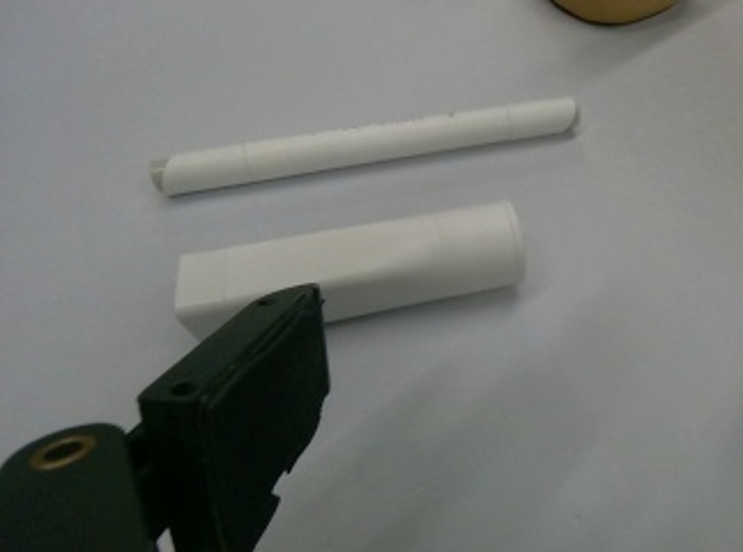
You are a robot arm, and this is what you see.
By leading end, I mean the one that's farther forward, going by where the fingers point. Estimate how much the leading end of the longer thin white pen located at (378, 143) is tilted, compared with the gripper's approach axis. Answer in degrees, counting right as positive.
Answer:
75
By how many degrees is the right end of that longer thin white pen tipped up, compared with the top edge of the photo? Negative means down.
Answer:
9
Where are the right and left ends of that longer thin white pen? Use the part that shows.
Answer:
(578, 112) and (152, 180)
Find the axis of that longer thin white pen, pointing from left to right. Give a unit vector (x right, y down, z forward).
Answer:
(0.98, -0.21, -0.03)
